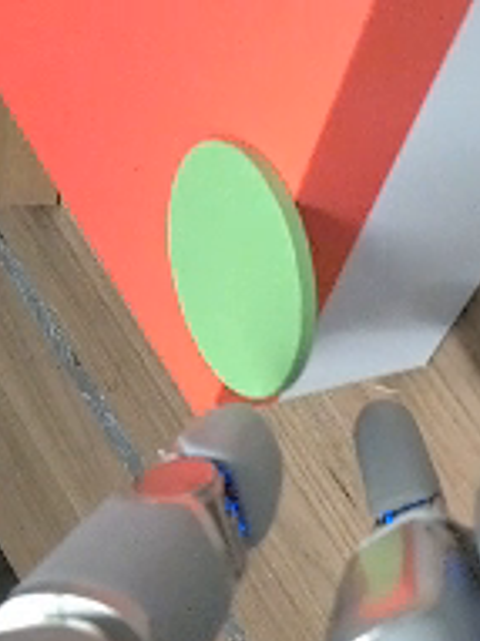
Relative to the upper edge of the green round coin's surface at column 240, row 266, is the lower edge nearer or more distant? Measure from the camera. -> More distant
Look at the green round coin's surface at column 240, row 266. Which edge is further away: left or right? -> Left
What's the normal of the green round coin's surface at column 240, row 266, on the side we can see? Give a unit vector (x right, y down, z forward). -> x=-0.80, y=0.13, z=-0.58
